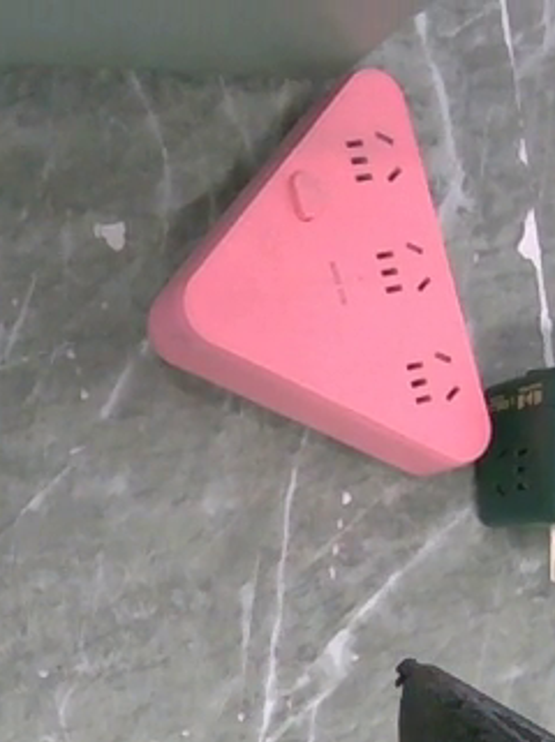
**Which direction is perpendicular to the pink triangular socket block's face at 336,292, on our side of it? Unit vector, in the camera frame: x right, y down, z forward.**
x=0.50, y=-0.21, z=-0.84

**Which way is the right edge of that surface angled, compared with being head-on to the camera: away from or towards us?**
Away

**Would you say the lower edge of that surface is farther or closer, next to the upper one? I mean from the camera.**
Closer

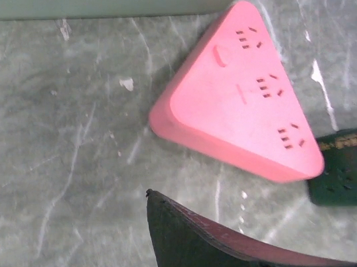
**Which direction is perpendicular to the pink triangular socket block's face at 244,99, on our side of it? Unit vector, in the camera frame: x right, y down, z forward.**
x=0.55, y=-0.28, z=-0.79

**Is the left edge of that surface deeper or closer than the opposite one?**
Closer

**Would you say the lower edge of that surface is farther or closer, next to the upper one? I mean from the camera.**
Closer

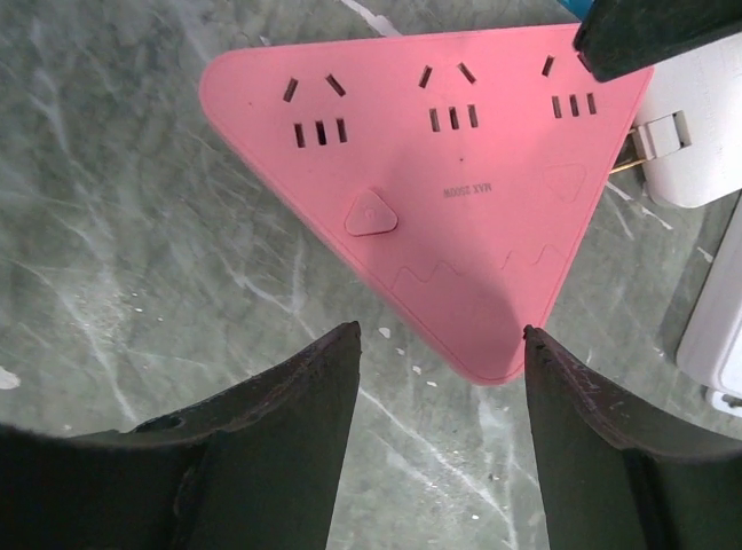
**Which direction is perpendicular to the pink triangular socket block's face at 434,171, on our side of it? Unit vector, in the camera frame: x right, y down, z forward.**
x=0.00, y=-0.05, z=-1.00

